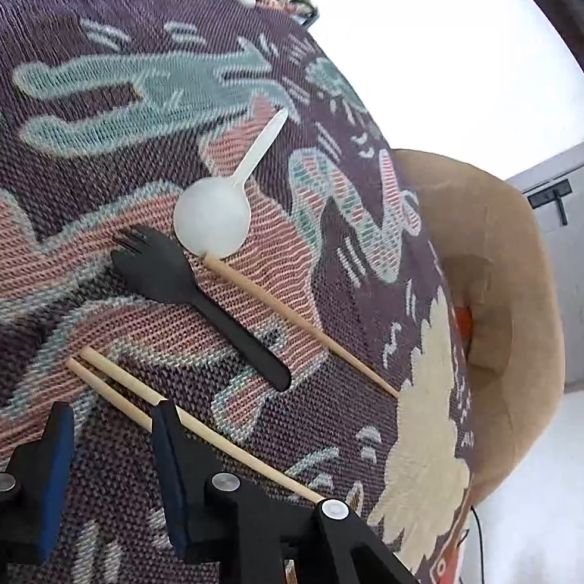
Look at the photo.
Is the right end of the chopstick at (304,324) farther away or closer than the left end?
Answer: Farther away
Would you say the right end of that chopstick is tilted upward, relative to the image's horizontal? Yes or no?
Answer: No
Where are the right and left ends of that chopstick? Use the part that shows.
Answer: (399,397) and (203,257)
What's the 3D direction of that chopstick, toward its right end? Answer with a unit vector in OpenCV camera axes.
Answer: x=0.66, y=0.46, z=0.59
